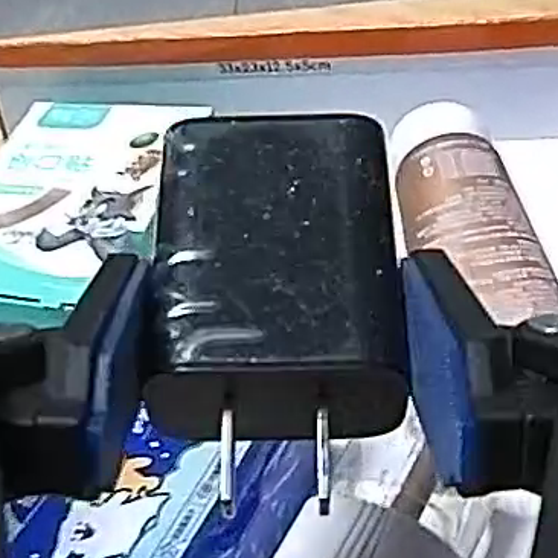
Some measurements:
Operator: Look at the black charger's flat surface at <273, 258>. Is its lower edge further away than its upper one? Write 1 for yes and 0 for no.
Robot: 0
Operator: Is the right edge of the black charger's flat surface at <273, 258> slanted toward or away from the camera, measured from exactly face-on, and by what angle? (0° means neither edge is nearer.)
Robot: toward the camera by 2 degrees
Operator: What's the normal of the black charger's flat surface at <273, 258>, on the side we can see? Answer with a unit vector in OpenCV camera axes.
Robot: (-0.03, -0.61, -0.79)
